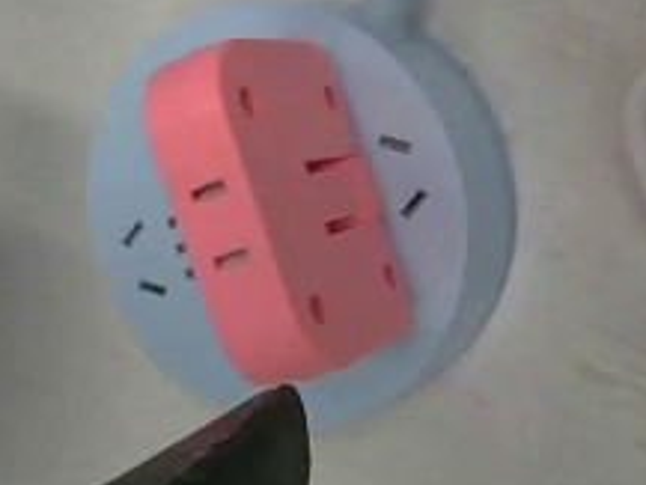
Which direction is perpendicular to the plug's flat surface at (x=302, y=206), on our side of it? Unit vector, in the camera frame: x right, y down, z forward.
x=0.85, y=-0.27, z=-0.44
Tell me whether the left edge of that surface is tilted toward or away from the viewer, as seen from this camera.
toward
